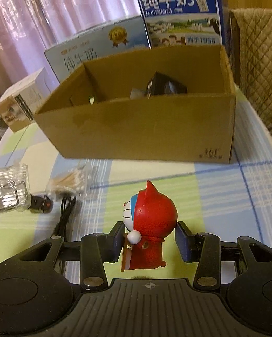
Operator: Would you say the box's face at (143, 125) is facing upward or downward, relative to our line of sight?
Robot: down
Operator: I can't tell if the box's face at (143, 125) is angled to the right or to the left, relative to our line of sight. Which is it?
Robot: left
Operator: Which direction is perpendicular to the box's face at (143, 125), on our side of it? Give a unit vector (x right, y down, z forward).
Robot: x=-0.25, y=0.81, z=-0.53
